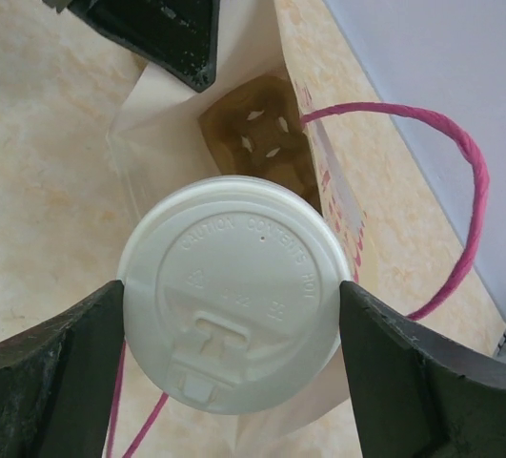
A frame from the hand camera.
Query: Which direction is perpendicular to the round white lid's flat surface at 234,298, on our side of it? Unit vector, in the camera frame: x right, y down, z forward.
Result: x=0.01, y=0.05, z=-1.00
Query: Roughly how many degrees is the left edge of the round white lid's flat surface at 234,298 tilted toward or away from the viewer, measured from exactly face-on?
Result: away by 2 degrees
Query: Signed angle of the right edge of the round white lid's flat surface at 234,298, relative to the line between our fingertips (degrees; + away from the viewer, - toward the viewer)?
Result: -1
